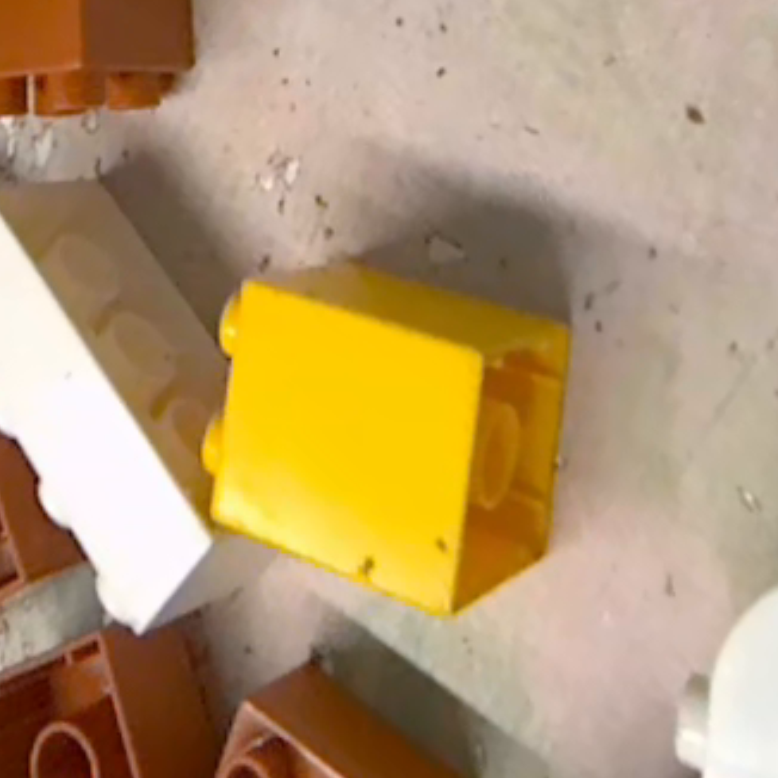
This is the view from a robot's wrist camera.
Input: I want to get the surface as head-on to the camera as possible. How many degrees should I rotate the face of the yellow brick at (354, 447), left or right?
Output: turn it right by 29°
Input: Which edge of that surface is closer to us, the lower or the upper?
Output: upper
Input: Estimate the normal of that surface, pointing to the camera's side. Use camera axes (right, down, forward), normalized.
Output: (-0.46, 0.16, -0.87)
